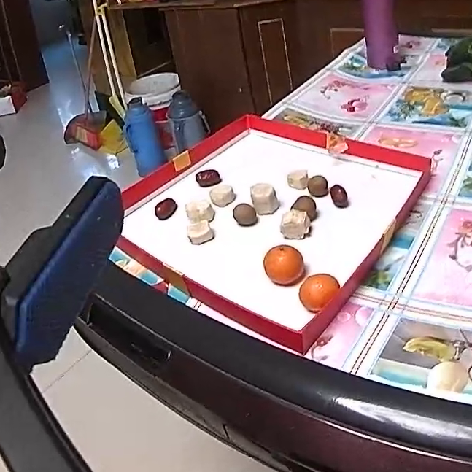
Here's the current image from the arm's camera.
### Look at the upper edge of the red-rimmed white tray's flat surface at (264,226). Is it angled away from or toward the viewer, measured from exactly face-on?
Away

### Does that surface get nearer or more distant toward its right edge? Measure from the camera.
Nearer

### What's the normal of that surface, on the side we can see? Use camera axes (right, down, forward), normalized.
x=-0.15, y=-0.75, z=-0.65

